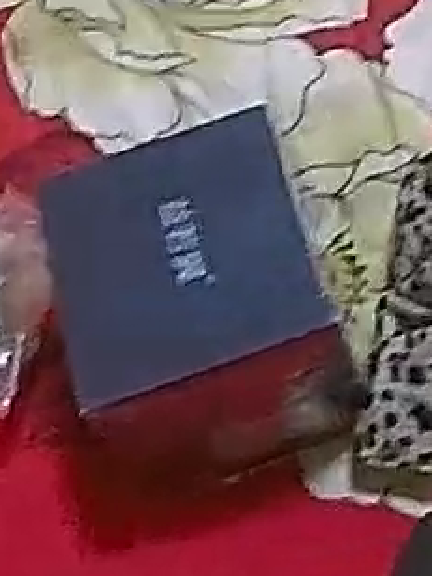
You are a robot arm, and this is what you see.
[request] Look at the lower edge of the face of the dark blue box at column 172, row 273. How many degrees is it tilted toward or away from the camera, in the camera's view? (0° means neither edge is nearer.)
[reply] toward by 28 deg
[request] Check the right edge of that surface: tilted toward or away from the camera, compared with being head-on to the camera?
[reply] toward
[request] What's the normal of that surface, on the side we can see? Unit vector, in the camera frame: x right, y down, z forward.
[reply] x=-0.24, y=-0.44, z=-0.87
